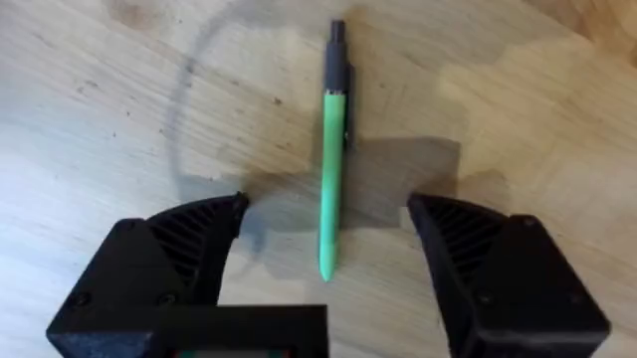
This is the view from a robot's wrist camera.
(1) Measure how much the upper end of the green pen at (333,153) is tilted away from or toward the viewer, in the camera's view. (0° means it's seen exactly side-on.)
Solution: Toward the viewer by 21 degrees
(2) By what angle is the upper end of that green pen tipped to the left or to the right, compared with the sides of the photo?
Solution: To the right by 3 degrees
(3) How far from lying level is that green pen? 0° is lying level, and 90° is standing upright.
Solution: 0 degrees
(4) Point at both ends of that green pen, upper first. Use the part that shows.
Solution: (339,20) and (326,281)
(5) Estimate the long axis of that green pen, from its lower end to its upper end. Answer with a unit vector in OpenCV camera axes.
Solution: (0.03, -0.92, -0.39)
